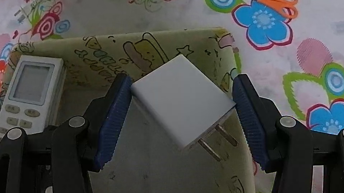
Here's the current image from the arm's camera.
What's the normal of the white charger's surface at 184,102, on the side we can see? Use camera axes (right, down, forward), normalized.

(0.01, -0.44, -0.90)

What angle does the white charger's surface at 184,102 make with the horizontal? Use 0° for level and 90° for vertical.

10°

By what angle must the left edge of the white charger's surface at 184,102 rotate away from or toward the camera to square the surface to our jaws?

turn it 2° away from the camera

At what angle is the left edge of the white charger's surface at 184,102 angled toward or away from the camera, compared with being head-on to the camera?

3° toward

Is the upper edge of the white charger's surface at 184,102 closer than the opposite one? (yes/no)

no

